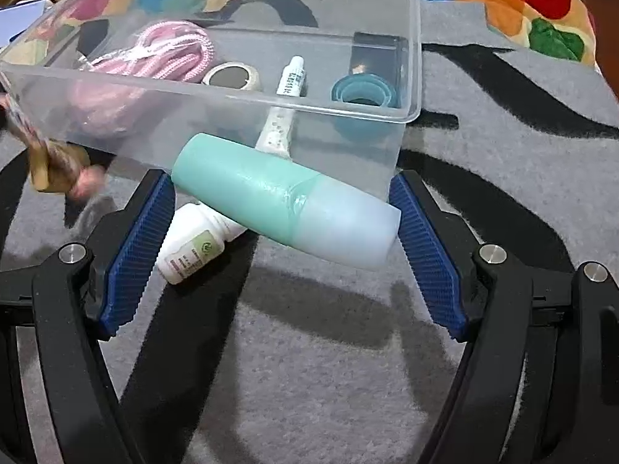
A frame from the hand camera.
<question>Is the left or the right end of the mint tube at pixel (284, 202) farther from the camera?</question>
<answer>left</answer>
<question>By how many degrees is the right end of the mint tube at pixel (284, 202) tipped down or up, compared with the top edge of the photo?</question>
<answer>down by 24°</answer>
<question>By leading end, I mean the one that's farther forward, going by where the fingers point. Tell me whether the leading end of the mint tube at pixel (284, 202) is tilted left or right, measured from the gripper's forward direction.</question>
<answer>left</answer>
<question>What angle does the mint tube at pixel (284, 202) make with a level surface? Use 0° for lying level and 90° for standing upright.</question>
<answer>4°</answer>
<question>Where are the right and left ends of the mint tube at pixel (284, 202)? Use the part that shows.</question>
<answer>(391, 246) and (179, 153)</answer>
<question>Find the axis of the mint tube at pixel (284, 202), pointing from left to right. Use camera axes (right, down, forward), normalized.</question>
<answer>[0.90, 0.40, -0.19]</answer>
